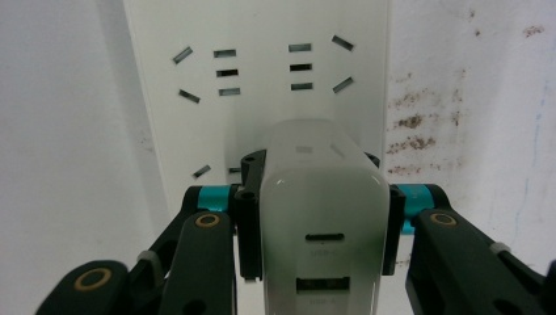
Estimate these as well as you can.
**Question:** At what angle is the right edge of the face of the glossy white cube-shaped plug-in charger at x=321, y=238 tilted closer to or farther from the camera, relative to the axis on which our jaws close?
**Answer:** 0°

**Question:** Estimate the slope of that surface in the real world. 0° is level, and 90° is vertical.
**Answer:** 1°

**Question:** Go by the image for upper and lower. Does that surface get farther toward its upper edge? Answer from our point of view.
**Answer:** no

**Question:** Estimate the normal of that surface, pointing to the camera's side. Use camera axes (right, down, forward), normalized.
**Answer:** [0.01, 0.30, -0.95]

